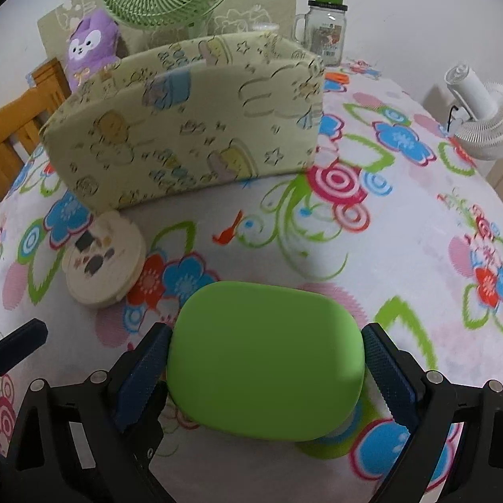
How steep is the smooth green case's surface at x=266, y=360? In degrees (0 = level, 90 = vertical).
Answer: 2 deg
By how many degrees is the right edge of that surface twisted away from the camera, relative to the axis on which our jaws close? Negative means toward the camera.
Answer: 1
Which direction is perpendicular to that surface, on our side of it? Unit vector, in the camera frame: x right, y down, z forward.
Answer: (-0.04, -0.52, -0.86)
